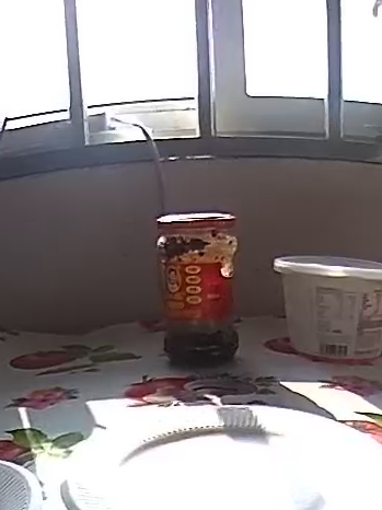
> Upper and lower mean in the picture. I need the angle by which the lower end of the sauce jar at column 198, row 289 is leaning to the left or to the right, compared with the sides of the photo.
0°
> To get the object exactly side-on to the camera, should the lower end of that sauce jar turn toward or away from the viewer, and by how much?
turn it 9° toward the viewer
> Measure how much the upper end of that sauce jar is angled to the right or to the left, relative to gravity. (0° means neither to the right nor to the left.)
2° right
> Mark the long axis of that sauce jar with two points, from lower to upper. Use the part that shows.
column 198, row 368 and column 198, row 212
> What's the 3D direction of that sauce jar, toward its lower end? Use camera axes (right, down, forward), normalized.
(0.01, 0.99, 0.11)
